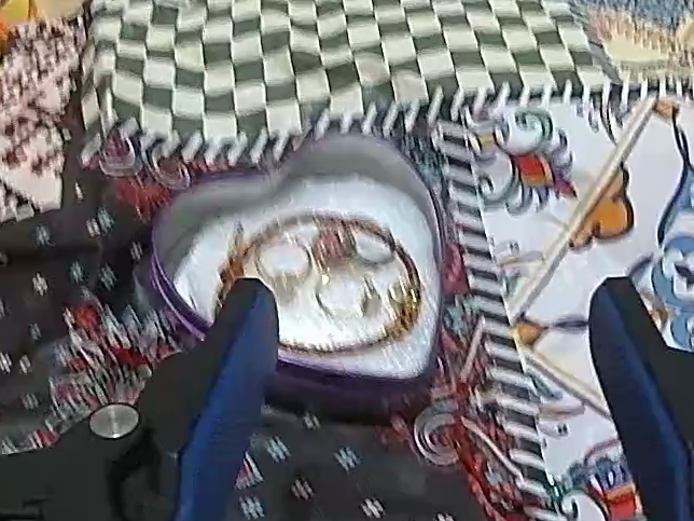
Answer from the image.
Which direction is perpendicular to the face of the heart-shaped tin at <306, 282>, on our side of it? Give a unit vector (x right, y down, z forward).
(0.02, -0.54, -0.84)
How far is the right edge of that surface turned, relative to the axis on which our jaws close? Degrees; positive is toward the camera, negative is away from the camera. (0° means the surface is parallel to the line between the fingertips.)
-6
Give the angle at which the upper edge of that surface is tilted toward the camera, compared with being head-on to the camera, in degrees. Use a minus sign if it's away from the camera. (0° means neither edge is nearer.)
-31
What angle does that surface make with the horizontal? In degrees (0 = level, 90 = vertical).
5°
